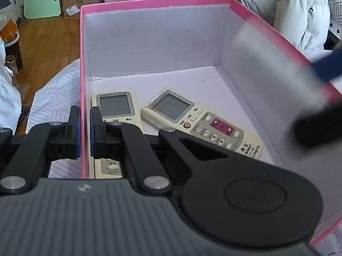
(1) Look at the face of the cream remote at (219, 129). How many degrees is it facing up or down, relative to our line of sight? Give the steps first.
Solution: Normal (right, down, forward): [0.17, -0.62, -0.76]
Result: 40° up.
